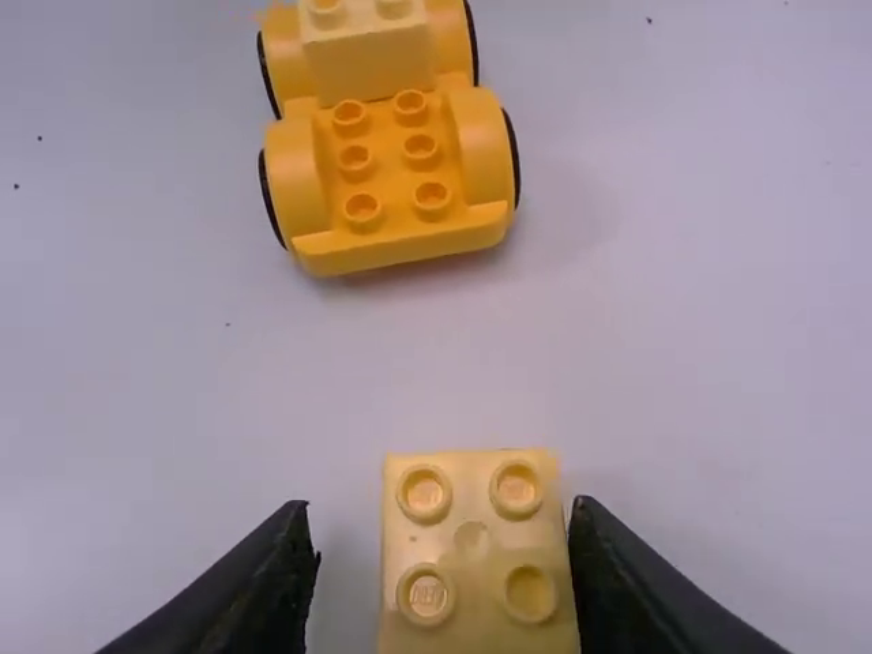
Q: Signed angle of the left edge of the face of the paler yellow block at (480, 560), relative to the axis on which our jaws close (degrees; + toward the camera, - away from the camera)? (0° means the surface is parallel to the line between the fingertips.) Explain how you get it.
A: Normal (right, down, forward): (-0.05, -0.44, -0.90)
Line between the fingertips: (1.00, -0.01, -0.01)
Result: -2
